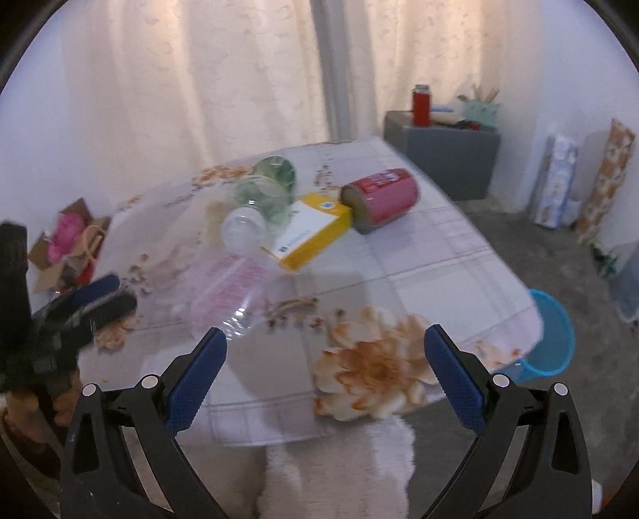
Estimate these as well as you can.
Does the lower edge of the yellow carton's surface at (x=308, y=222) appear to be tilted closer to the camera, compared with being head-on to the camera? Yes.
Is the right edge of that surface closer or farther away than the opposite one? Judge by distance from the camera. Closer.
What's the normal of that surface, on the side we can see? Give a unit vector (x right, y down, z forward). [-0.10, -0.67, -0.73]
